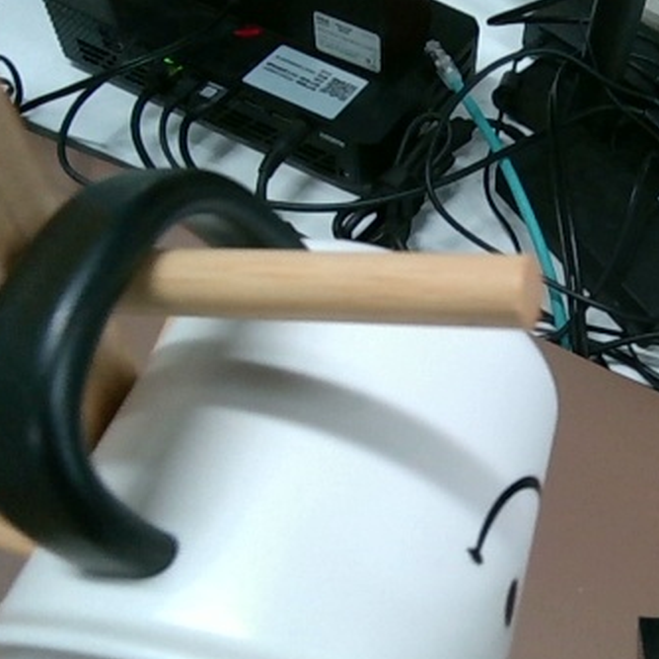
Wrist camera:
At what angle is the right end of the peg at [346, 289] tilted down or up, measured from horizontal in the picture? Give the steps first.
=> Ends: right [543, 296]; left [119, 281]
Result: Down by 2 degrees.
